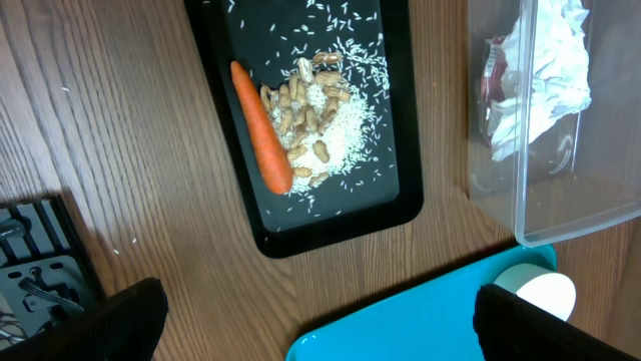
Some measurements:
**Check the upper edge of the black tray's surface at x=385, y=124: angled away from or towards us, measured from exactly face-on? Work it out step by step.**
Normal (right, down, forward): (0.21, 0.33, -0.92)
Result: Towards us.

